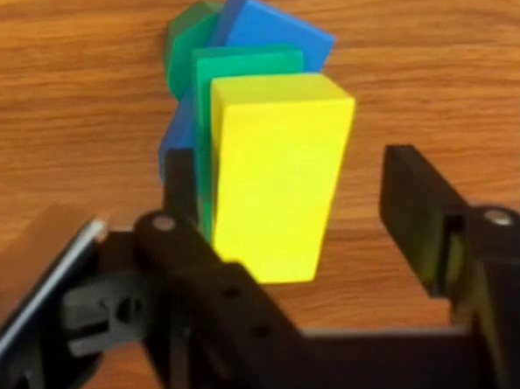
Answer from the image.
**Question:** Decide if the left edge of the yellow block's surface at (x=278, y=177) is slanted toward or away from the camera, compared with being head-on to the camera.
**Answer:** Toward.

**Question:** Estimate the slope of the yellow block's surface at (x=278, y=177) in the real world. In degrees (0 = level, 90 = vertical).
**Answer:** 15°.

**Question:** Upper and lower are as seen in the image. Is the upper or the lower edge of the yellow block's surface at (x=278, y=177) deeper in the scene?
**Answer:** Lower.

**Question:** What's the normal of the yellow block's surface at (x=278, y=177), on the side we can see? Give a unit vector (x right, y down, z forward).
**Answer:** [0.14, 0.62, -0.77]

